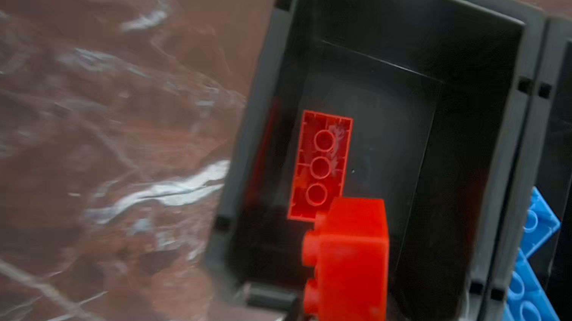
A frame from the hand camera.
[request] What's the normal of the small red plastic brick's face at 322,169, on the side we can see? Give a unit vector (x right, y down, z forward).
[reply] x=-0.13, y=0.00, z=-0.99
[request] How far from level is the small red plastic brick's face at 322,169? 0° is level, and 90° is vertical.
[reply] 1°.
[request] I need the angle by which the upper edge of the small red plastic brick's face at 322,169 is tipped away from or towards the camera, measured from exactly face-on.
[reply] 2° towards the camera.
